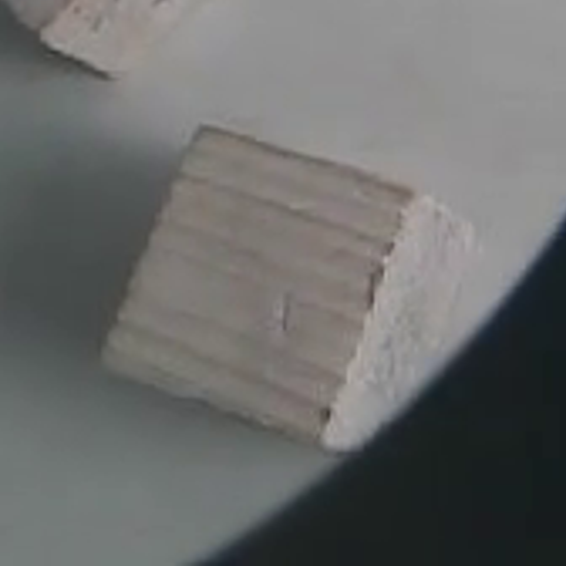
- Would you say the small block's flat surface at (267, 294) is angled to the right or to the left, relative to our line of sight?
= To the left
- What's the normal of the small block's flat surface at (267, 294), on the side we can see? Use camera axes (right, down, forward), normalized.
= (-0.36, -0.15, -0.92)
